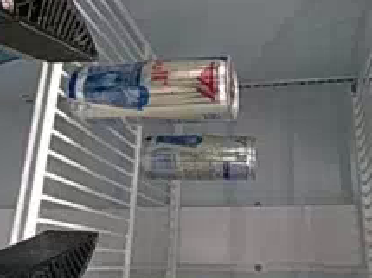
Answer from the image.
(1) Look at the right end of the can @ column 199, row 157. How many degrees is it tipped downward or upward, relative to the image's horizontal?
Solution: Down by 4 degrees
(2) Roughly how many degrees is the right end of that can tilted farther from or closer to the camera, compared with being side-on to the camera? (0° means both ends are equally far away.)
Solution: Closer by 6 degrees
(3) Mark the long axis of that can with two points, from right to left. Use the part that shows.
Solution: column 255, row 161 and column 143, row 153
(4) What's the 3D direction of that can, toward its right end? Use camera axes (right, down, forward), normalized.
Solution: x=0.99, y=0.07, z=-0.14
